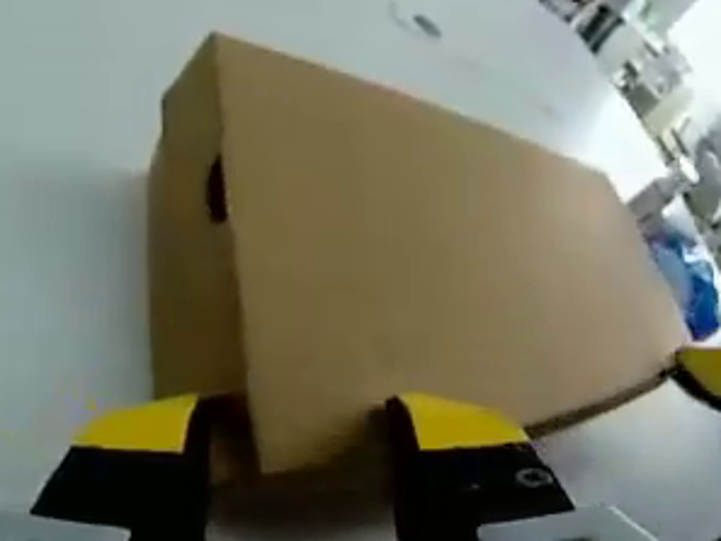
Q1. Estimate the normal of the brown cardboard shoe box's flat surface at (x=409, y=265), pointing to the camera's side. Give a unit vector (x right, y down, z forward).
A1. [0.55, -0.42, -0.72]

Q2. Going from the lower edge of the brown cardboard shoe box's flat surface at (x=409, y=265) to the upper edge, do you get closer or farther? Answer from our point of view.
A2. Farther.

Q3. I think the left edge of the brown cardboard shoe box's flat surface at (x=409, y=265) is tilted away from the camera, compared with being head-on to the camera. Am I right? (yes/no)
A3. No.

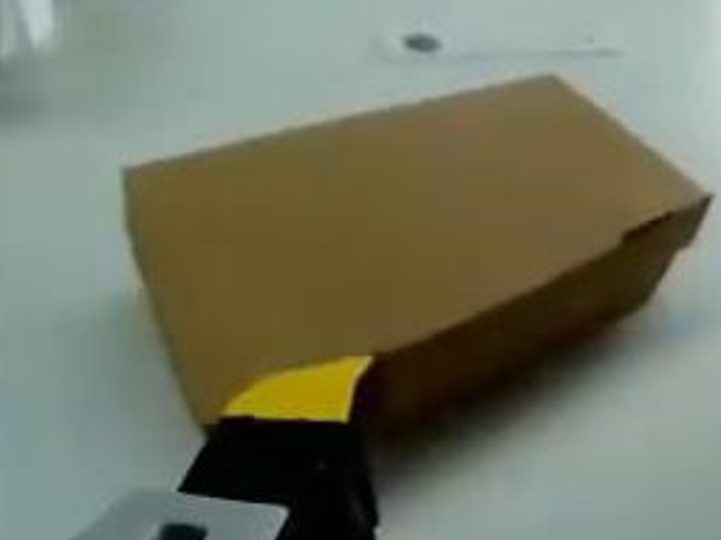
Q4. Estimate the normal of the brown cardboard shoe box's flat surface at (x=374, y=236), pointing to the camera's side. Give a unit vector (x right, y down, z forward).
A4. [0.00, -0.65, -0.76]

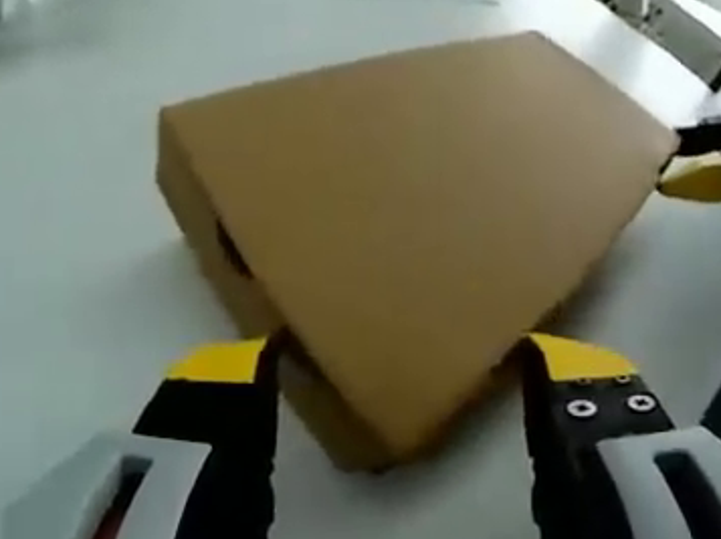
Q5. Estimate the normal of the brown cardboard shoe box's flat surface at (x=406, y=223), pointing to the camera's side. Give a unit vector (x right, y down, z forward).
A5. [0.20, -0.50, -0.84]

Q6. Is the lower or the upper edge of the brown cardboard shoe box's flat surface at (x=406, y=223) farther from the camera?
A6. Upper.

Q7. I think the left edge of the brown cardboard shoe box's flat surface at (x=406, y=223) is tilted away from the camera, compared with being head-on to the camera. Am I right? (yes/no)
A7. No.

